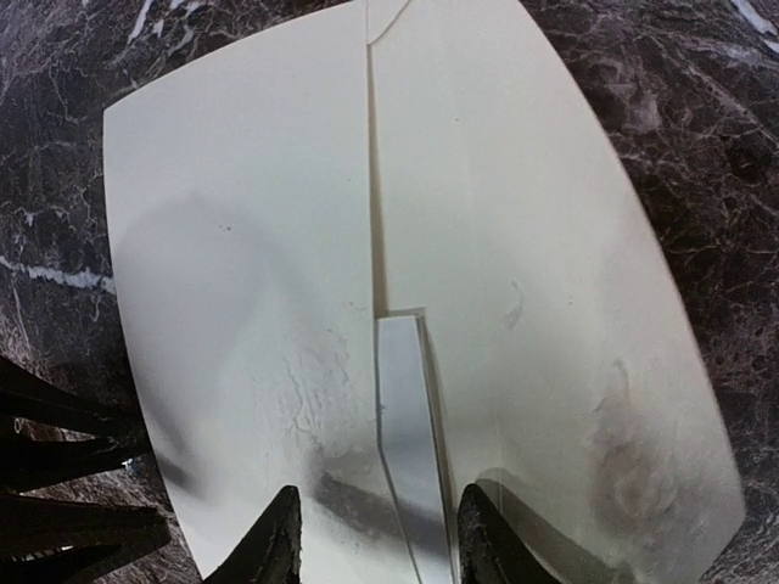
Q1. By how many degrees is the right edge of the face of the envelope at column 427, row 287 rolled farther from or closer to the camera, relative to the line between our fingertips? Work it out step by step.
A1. Normal (right, down, forward): [-0.28, 0.10, -0.95]
Line between the fingertips: [1.00, -0.01, 0.02]
Result: 17 deg closer

